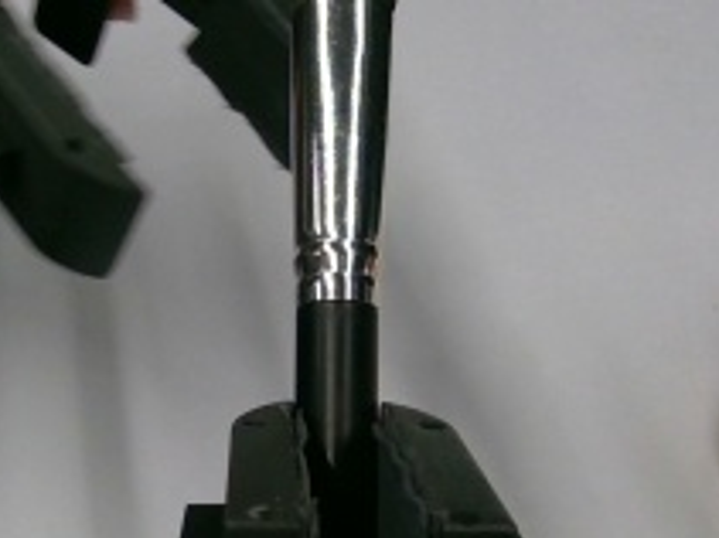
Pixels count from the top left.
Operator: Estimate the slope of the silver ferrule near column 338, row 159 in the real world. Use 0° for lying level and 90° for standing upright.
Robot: 36 deg
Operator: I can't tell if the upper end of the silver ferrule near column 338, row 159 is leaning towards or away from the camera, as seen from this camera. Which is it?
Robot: away
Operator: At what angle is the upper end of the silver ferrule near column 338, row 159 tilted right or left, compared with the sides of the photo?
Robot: 1 deg right
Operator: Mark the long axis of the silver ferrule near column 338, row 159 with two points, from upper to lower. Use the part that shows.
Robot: column 340, row 0 and column 336, row 301
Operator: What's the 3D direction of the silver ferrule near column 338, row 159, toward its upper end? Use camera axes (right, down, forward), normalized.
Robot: (0.01, -1.00, 0.10)
